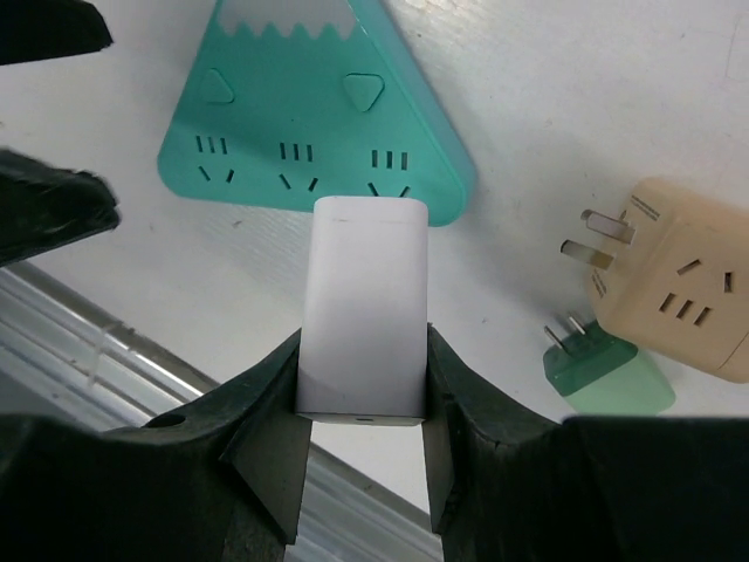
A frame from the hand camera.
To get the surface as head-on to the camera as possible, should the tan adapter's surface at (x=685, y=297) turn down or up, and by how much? Turn it up by 22°.
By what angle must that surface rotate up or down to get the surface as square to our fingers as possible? Turn it down by 30°.
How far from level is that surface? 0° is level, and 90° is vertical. 1°.
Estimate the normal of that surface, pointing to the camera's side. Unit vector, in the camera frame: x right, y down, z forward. x=-0.29, y=0.33, z=-0.90
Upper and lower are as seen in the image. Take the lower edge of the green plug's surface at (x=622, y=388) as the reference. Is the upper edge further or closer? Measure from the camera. Closer.
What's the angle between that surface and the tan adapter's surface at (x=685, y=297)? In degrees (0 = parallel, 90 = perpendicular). 4°.
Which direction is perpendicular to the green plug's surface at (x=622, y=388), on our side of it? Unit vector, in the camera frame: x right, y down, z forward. x=-0.23, y=0.37, z=-0.90
